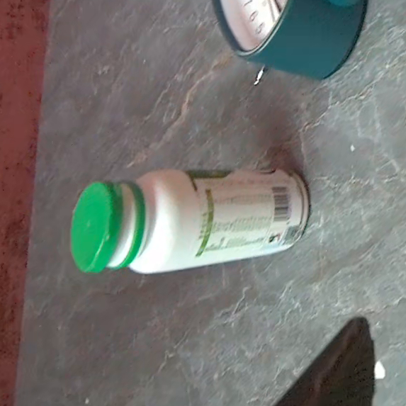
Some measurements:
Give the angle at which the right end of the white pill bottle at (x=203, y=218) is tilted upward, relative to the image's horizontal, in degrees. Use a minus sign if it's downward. 6
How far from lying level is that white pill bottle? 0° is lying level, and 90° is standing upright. 87°
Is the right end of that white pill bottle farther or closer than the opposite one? farther
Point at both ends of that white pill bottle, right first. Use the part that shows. (x=309, y=207) and (x=71, y=233)
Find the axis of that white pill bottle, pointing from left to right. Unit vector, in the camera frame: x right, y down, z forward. x=0.90, y=-0.02, z=0.43
